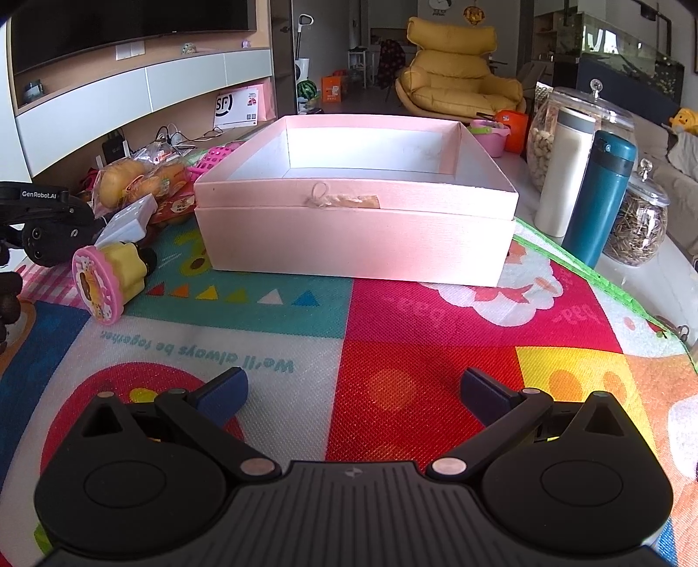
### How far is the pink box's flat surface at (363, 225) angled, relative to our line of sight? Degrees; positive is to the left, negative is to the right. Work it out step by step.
Normal (right, down, forward): [-0.12, 0.60, -0.79]
Result: 6

